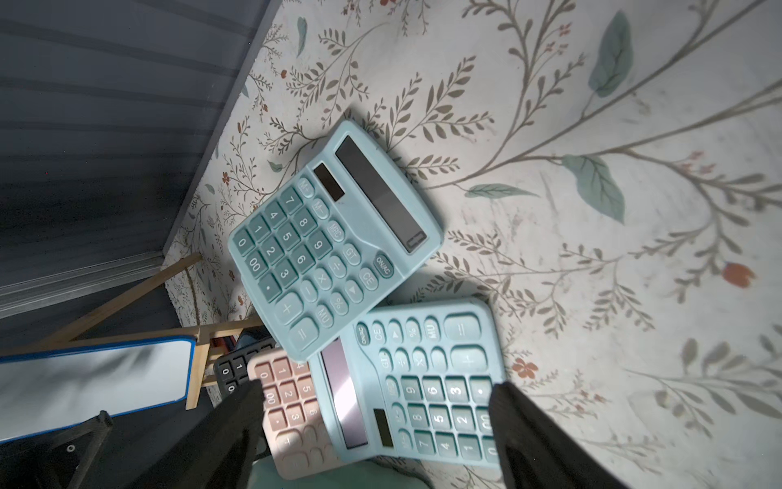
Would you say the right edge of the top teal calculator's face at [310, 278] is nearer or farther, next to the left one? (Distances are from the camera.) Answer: nearer
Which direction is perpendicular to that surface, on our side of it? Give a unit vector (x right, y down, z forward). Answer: [-0.15, -0.13, -0.98]
